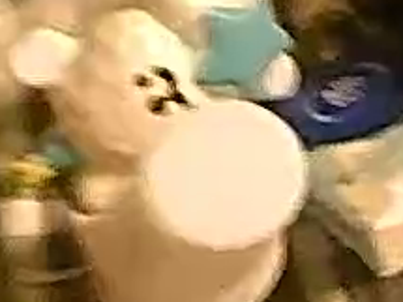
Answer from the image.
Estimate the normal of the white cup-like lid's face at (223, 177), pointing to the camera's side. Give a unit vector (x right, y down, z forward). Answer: x=0.11, y=-0.23, z=-0.97
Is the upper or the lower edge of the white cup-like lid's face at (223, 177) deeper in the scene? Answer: The upper edge.
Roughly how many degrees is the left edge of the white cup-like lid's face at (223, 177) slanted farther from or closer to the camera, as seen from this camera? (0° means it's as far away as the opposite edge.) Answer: Closer to the camera by 7°.
